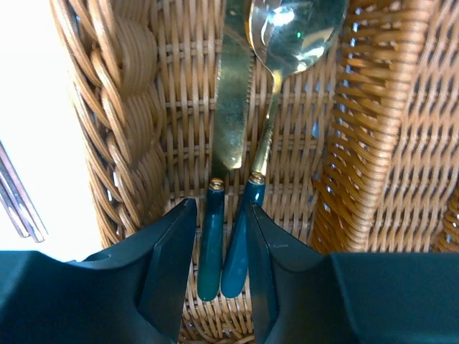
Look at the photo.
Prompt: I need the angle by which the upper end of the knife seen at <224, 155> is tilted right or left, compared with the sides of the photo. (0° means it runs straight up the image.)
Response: 8 degrees right

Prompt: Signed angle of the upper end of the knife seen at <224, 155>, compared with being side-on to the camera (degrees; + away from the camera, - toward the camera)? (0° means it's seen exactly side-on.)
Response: -18

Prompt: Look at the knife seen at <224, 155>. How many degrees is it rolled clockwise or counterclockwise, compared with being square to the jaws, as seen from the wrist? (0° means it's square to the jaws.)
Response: 10 degrees clockwise

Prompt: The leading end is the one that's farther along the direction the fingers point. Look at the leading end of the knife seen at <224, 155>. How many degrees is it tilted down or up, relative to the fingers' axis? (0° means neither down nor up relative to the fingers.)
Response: 57 degrees up

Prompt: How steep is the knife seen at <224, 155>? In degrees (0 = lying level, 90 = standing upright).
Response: 6 degrees

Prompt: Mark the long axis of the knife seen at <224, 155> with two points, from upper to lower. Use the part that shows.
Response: <246, 0> and <203, 300>

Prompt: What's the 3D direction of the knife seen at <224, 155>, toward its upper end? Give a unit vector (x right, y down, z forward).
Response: (0.14, -0.94, -0.29)

